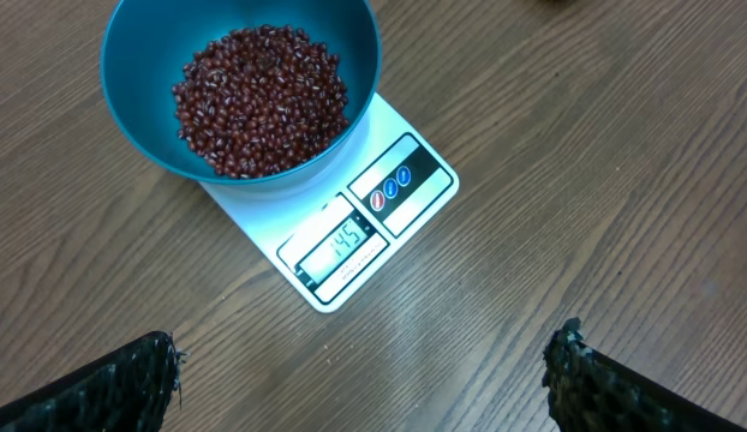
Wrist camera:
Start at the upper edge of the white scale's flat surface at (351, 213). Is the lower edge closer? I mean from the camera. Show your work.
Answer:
Normal (right, down, forward): [0.10, -0.15, -0.98]
Result: Yes
